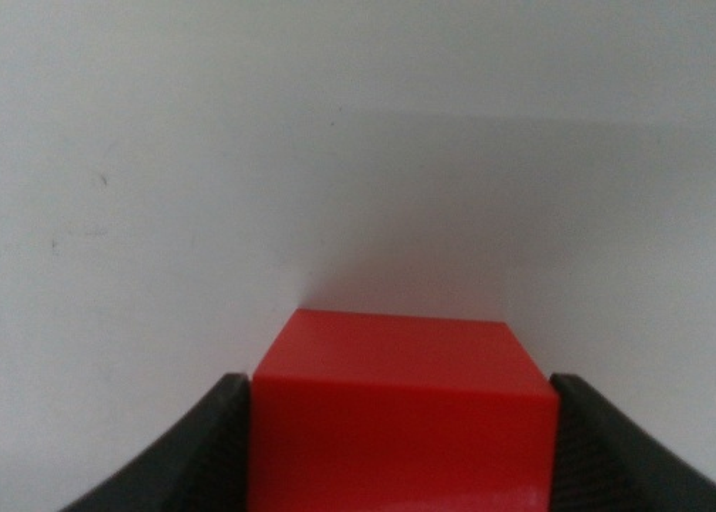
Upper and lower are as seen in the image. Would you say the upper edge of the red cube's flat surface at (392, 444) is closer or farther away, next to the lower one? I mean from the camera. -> Closer
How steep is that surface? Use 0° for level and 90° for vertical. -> 1°
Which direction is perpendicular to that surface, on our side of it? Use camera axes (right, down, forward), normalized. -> x=-0.02, y=0.10, z=-0.99
